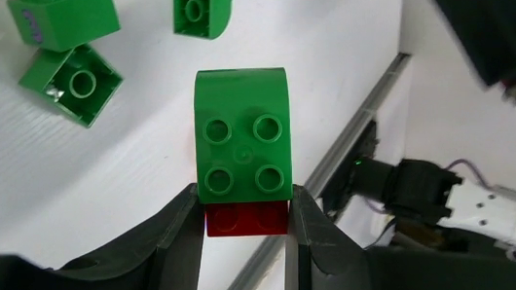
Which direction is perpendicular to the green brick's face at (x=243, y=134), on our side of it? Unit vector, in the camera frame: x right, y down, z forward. (0.00, -0.10, -0.99)
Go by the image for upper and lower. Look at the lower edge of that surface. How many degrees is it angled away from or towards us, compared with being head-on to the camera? towards by 7 degrees
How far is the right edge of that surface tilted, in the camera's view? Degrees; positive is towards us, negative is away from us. 2
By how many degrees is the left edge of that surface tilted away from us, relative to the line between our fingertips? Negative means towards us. 1
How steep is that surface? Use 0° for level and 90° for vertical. 61 degrees
